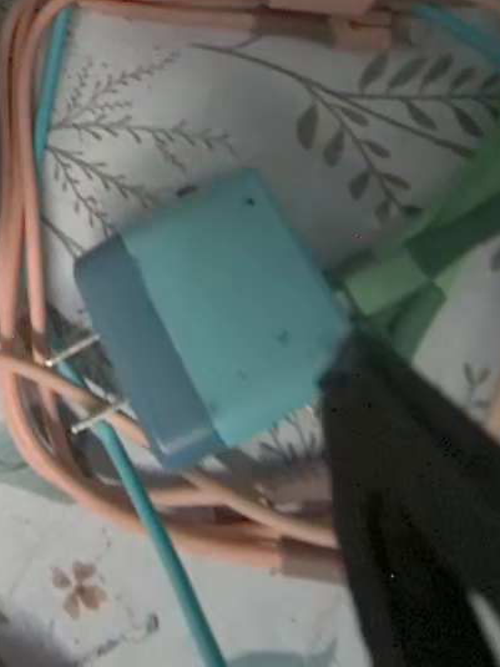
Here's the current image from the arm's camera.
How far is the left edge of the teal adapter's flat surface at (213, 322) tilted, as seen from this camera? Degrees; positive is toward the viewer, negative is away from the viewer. -4
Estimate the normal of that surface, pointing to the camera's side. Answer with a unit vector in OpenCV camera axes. (-0.04, 0.03, -1.00)
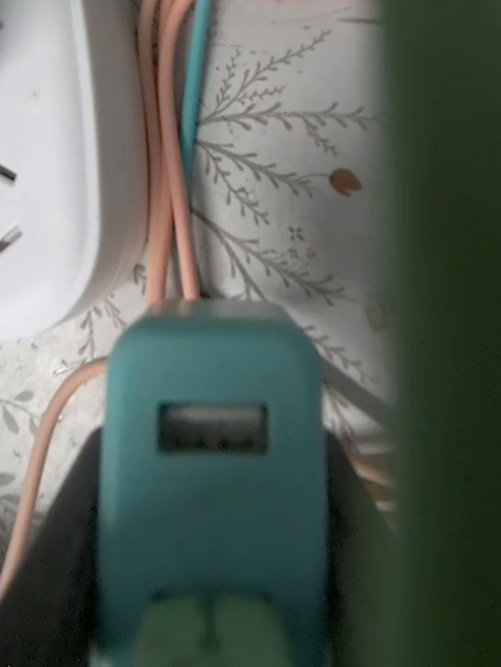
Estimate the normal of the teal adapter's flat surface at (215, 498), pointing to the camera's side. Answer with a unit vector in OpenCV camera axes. (0.03, 0.05, -1.00)
